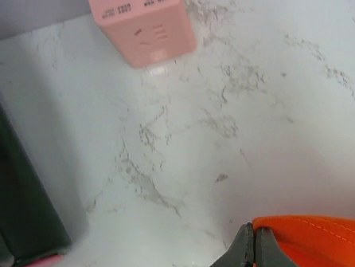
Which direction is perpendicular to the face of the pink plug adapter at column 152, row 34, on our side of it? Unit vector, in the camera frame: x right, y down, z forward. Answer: [0.28, 0.90, -0.34]
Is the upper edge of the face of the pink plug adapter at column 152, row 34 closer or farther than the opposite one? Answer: closer
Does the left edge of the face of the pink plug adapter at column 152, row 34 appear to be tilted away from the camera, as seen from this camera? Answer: no
